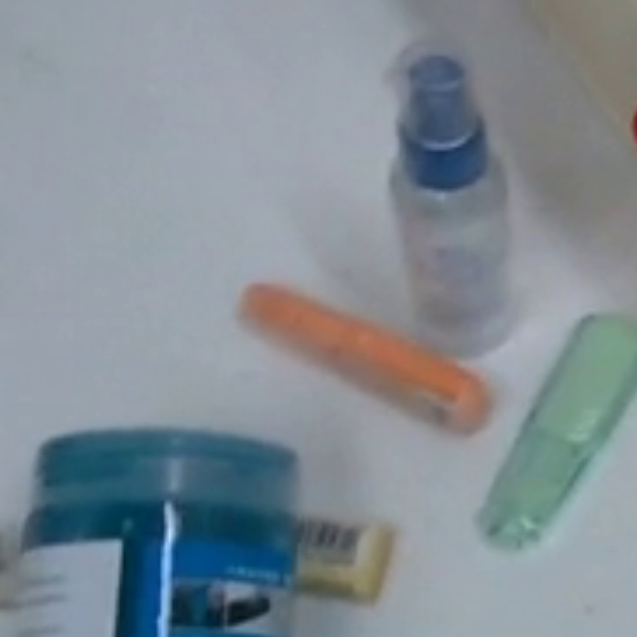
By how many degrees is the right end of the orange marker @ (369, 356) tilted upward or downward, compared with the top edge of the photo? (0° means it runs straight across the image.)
downward by 26 deg
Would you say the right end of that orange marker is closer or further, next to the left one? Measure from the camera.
closer
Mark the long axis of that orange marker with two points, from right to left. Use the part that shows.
(489, 413) and (243, 295)
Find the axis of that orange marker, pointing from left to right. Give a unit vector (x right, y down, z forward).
[0.79, 0.41, -0.45]
